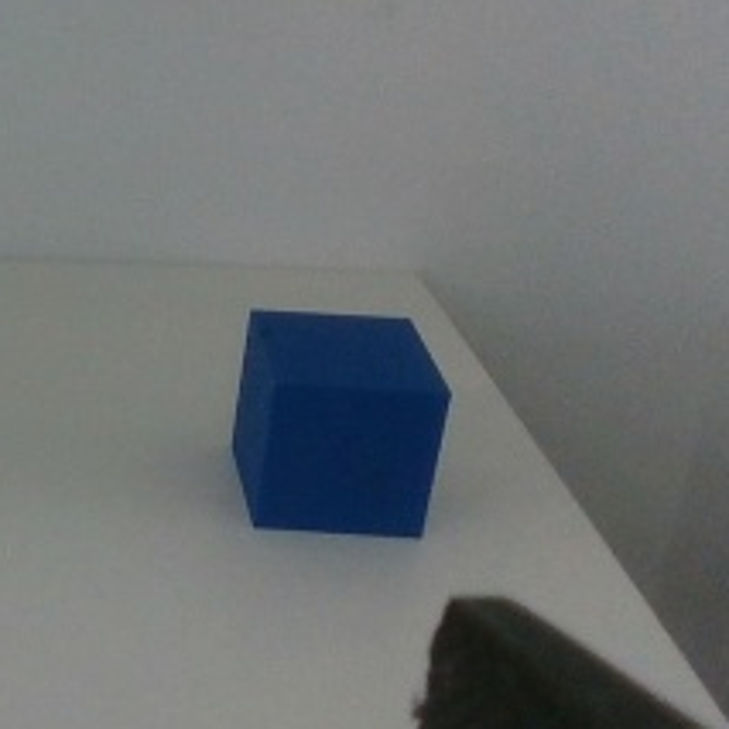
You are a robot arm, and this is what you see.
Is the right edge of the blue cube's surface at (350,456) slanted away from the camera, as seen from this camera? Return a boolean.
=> true
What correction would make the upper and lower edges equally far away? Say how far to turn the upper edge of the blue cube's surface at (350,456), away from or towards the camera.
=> turn it away from the camera by 31°
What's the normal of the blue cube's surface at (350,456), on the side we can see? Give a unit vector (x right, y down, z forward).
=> (0.20, 0.46, -0.87)
